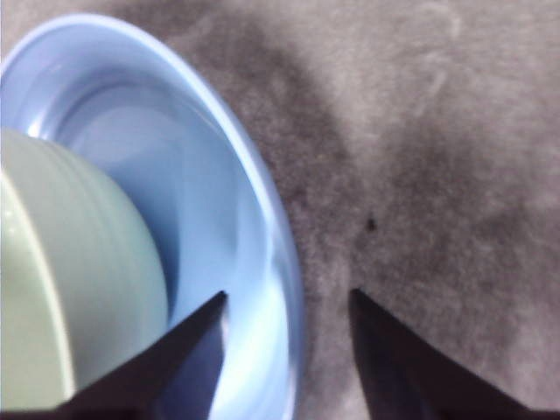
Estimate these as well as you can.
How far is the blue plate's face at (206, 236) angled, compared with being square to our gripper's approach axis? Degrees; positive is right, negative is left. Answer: -34
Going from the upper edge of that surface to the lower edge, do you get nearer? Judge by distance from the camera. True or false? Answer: false
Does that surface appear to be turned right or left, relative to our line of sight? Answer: left
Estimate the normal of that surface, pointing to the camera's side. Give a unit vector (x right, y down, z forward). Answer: x=-0.56, y=0.15, z=-0.82
